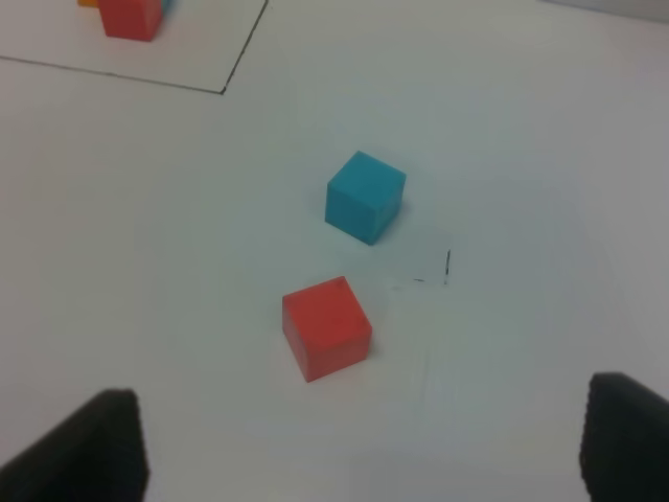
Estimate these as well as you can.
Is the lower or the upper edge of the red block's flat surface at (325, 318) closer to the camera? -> The lower edge.
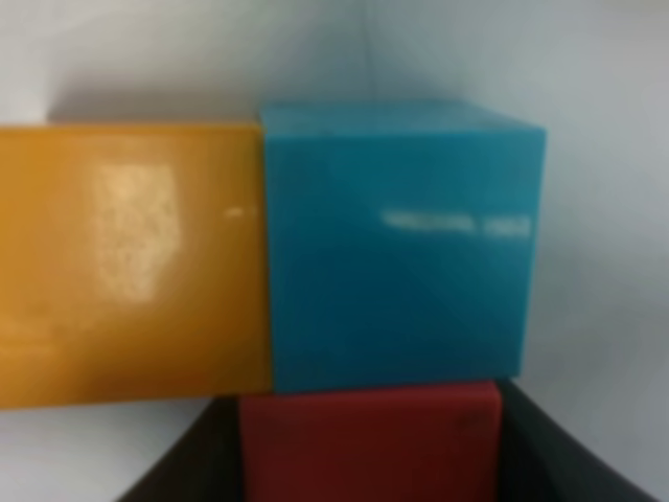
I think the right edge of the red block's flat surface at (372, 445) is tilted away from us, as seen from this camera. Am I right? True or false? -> True.
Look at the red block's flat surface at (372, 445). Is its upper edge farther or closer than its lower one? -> Closer.
